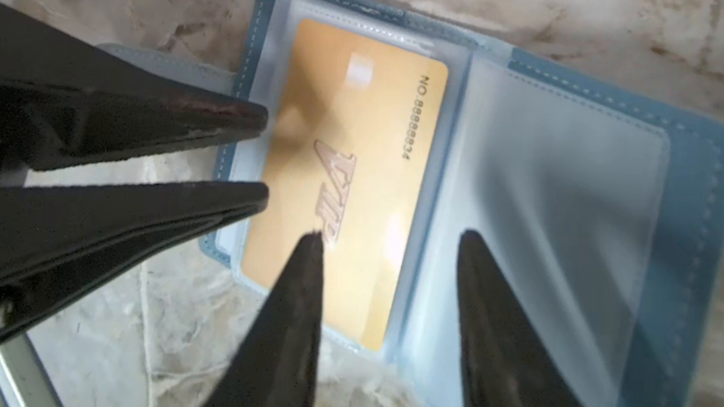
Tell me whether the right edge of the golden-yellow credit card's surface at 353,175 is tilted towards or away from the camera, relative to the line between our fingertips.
towards
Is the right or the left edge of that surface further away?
left
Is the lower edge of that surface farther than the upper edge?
yes
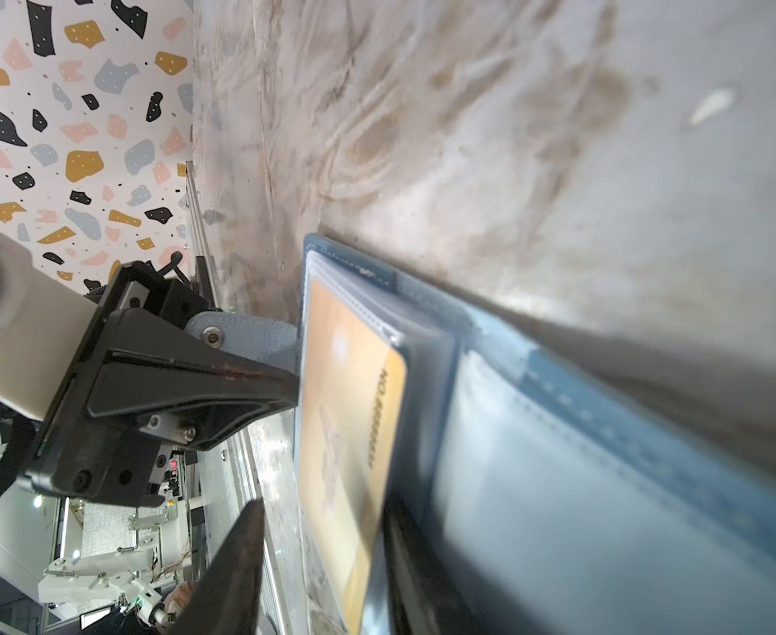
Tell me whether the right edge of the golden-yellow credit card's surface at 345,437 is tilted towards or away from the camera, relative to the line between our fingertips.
towards
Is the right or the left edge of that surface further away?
left
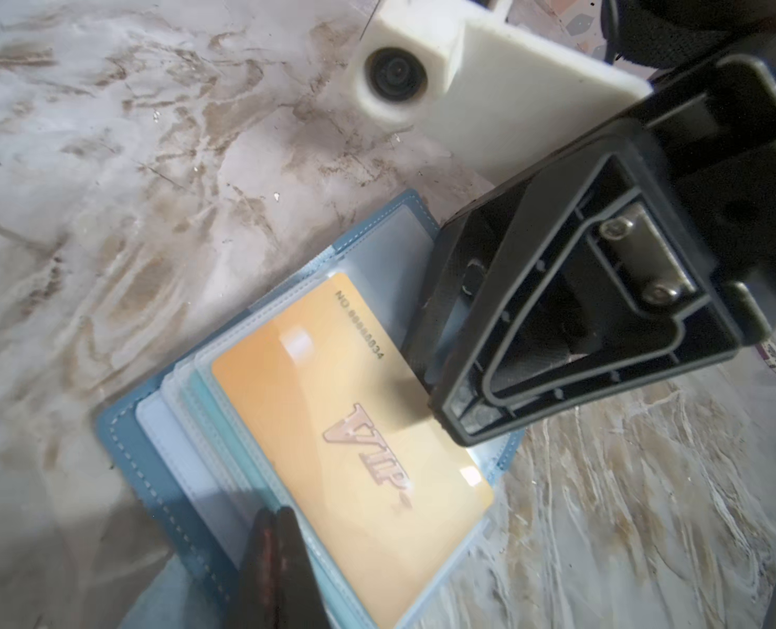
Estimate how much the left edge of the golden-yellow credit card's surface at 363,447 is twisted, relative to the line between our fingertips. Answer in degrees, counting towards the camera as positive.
15
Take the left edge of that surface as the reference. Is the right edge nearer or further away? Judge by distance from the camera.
further away
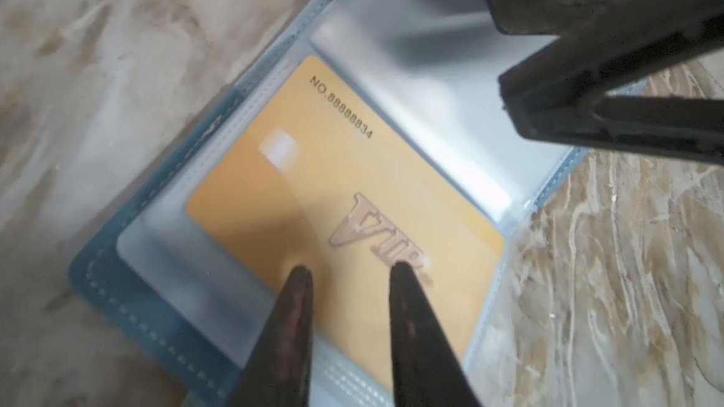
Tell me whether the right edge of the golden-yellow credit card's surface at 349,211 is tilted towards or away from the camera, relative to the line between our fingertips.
away
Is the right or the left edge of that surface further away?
right
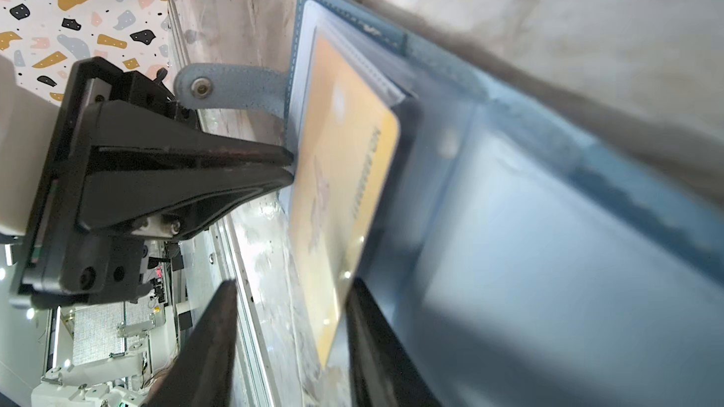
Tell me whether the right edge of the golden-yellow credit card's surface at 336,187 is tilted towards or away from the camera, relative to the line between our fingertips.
towards
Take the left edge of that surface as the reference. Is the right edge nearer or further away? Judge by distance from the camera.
nearer
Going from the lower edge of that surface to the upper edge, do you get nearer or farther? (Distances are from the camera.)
nearer
